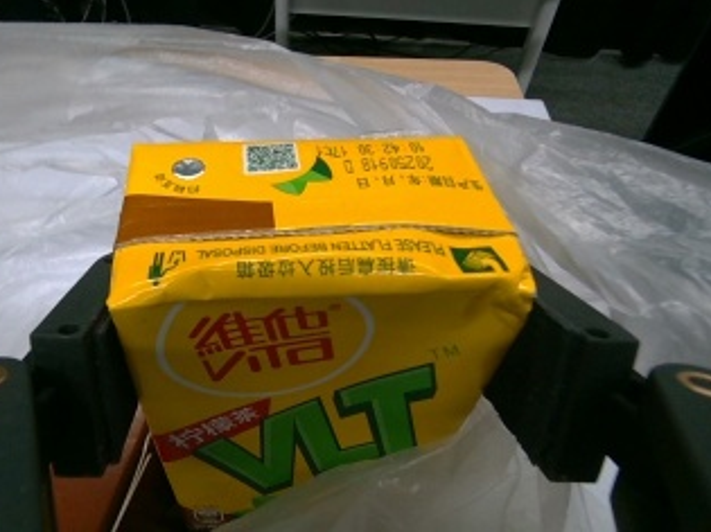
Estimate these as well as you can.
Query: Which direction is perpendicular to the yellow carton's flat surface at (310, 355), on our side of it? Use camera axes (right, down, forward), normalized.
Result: [0.22, 0.66, -0.72]
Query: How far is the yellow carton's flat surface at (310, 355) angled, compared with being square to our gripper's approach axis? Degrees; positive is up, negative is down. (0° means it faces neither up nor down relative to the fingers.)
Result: -23
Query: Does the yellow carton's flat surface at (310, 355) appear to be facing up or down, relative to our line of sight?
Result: Down.
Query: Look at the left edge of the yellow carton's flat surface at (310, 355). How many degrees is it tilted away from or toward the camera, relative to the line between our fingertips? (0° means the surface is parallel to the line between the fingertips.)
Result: 5 degrees toward the camera.
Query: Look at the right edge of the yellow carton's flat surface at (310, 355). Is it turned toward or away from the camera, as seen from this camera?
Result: Away from the camera.
